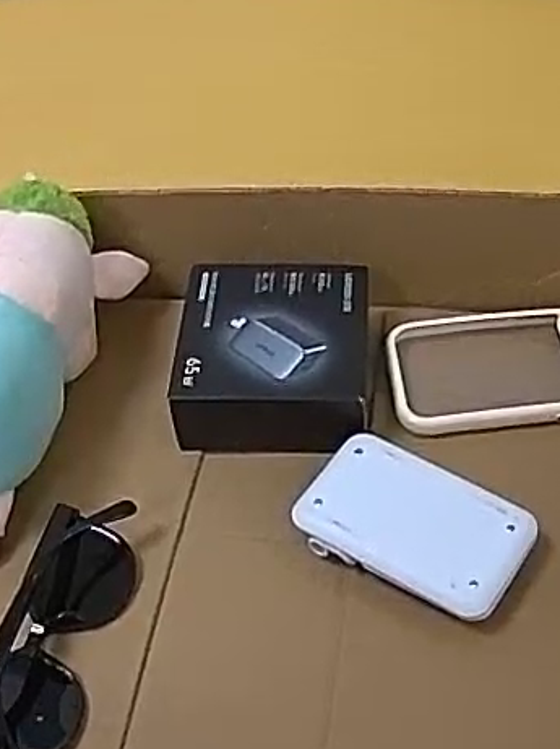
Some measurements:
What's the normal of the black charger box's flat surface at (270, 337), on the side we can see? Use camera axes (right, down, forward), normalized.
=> x=-0.06, y=-0.64, z=-0.77
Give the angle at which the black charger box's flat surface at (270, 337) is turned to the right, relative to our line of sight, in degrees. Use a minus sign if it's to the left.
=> -5
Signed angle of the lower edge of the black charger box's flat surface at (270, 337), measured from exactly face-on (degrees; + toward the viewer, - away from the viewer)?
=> 42
